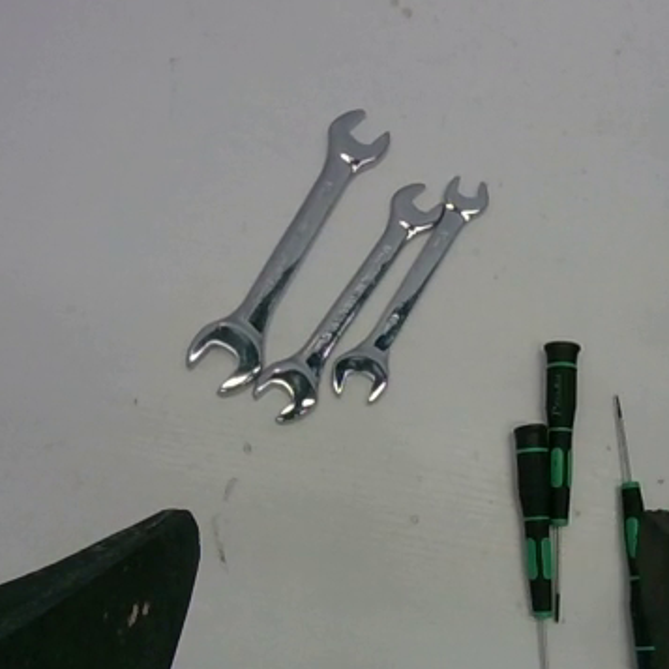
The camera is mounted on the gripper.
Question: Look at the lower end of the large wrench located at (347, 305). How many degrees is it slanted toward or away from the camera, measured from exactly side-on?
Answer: 21 deg toward

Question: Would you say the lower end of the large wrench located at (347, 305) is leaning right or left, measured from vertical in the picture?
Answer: left

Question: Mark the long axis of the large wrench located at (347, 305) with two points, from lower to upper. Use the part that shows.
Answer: (269, 416) and (428, 190)

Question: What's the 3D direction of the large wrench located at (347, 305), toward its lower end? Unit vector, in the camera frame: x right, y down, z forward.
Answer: [-0.55, 0.78, -0.30]

